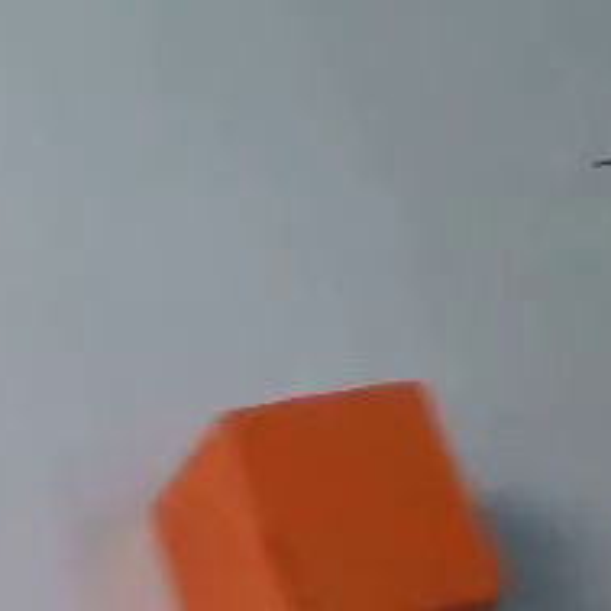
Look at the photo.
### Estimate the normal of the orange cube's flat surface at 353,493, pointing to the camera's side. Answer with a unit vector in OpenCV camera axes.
[0.34, -0.51, -0.79]

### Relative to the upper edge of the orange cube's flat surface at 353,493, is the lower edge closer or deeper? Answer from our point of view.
Closer

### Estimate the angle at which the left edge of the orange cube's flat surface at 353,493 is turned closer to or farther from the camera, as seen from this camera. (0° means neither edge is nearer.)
23 degrees closer

